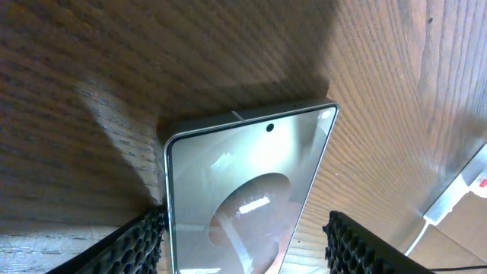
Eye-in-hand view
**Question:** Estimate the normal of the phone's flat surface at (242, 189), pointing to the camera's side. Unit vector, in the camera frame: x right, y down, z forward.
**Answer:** [0.53, 0.49, -0.69]

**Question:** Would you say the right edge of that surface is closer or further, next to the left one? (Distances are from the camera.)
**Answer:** further

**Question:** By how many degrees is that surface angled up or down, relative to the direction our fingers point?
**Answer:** 9° down

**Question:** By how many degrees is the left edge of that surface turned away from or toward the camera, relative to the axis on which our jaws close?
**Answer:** 32° toward

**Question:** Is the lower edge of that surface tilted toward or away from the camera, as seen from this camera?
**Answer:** away

